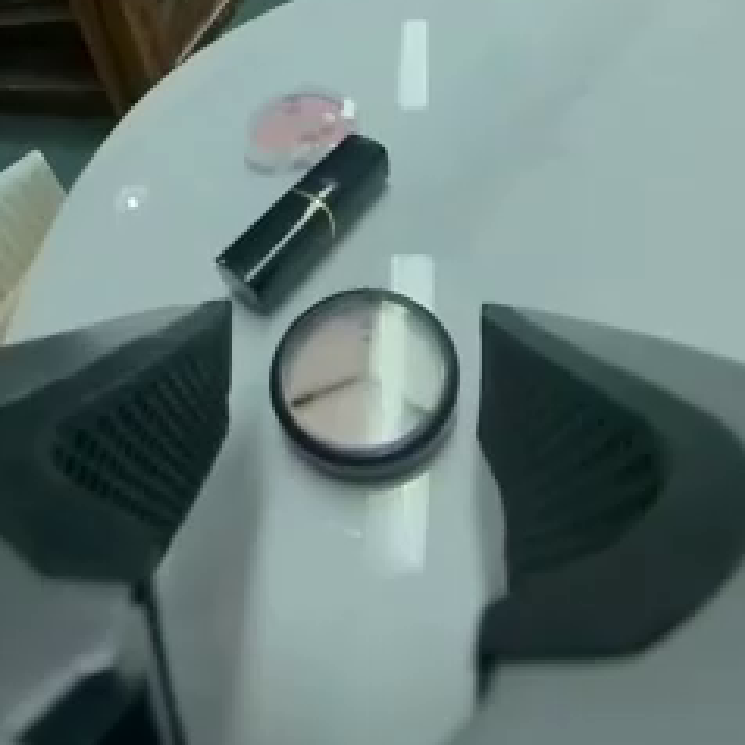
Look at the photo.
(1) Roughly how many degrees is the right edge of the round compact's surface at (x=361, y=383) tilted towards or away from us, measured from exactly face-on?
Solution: Towards us by 5 degrees
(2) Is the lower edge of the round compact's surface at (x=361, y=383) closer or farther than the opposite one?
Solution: Closer
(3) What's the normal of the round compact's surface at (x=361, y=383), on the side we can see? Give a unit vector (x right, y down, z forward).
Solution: [-0.07, -0.36, -0.93]
